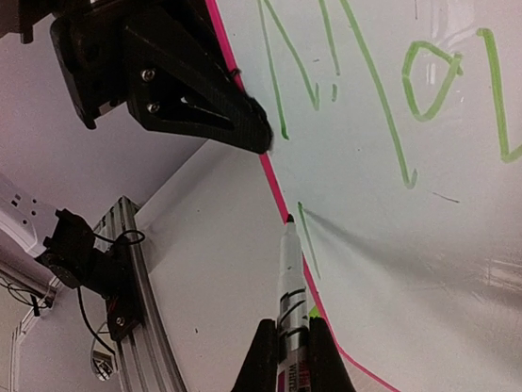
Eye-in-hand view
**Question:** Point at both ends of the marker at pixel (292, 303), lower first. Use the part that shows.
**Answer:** (294, 391) and (291, 215)

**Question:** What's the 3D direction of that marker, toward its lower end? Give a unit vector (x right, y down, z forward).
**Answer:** x=-0.07, y=0.53, z=-0.85

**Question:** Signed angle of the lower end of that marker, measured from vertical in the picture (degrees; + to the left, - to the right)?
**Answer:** -1

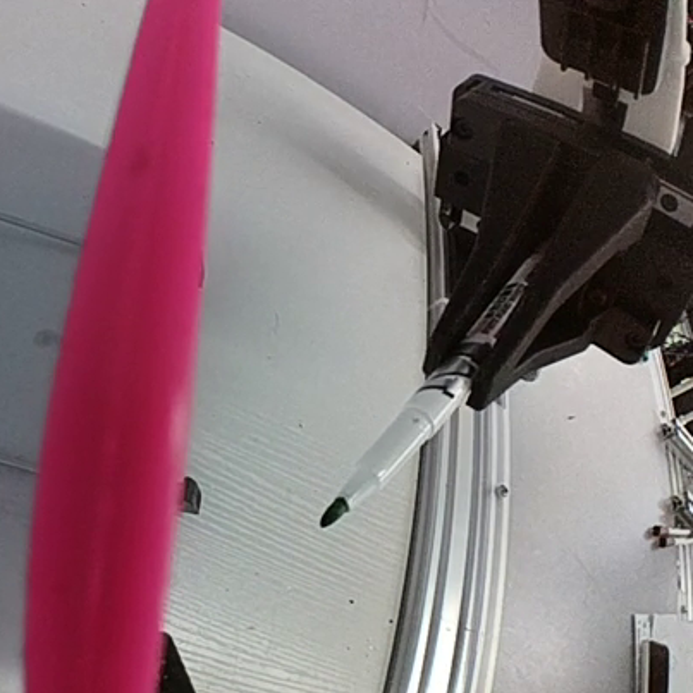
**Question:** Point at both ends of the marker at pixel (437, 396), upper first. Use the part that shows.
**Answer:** (540, 255) and (323, 527)

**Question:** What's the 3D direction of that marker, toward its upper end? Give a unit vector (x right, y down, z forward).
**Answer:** x=0.59, y=-0.58, z=0.56

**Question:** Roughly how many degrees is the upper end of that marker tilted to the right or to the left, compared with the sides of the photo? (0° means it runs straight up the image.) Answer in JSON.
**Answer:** {"direction": "right", "degrees": 39}

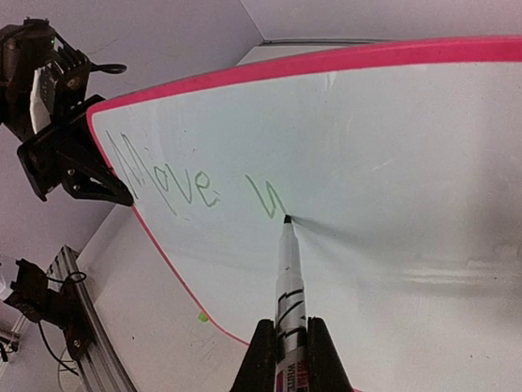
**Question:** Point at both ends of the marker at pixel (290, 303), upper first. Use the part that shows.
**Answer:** (289, 215) and (291, 391)

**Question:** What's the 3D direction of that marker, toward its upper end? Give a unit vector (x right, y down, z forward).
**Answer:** x=0.08, y=-0.43, z=0.90

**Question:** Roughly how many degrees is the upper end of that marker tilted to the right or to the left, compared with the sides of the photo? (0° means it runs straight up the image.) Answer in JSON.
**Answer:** {"direction": "left", "degrees": 1}

